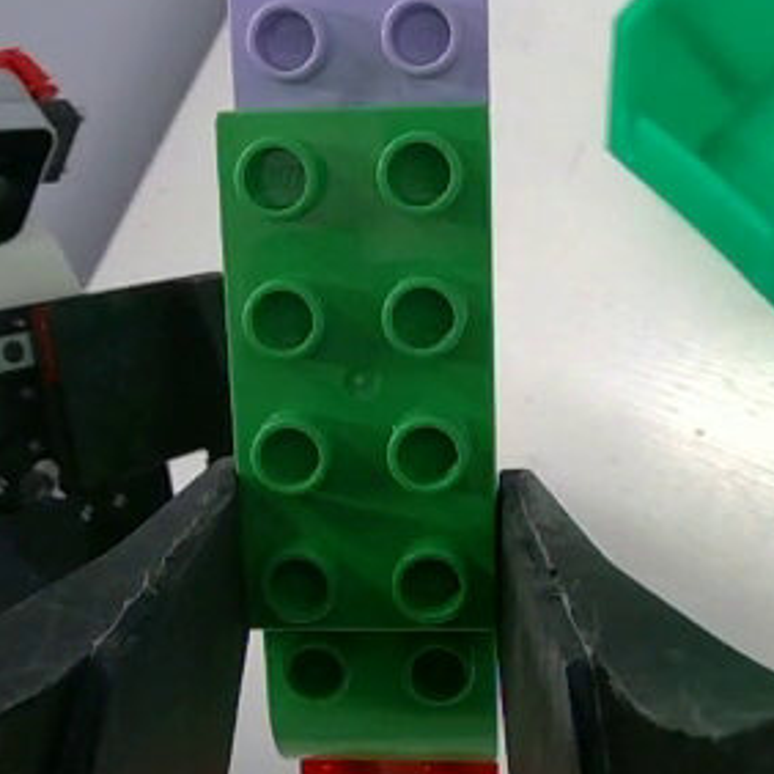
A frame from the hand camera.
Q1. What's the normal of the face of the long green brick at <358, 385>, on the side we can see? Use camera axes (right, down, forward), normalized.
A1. [-0.04, 0.27, -0.96]

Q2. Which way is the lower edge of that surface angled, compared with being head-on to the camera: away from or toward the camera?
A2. away from the camera

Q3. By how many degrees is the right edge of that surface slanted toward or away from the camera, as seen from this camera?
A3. 4° toward the camera

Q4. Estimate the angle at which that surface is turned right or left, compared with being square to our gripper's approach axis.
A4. 1° left

